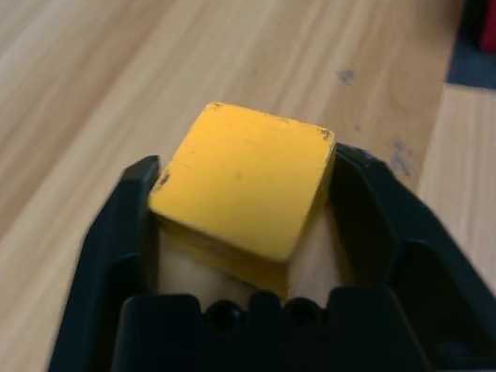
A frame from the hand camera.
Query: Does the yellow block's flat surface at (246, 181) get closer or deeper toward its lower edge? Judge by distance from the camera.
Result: Closer
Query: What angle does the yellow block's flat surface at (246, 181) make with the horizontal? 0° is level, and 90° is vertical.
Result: 8°
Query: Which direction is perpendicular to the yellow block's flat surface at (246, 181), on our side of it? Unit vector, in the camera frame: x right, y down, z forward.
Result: (-0.01, -0.51, -0.86)
